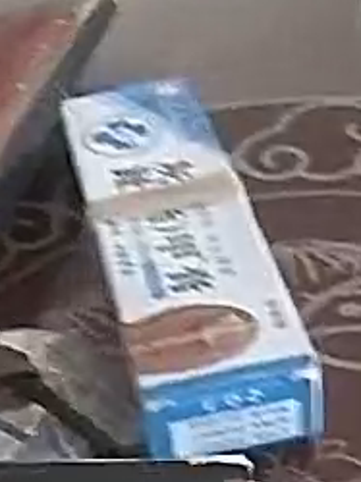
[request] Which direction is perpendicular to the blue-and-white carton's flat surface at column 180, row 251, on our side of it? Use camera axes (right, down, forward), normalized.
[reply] x=-0.12, y=-0.79, z=-0.60
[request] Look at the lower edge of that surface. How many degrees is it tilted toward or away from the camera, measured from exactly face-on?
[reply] Toward the camera by 52°
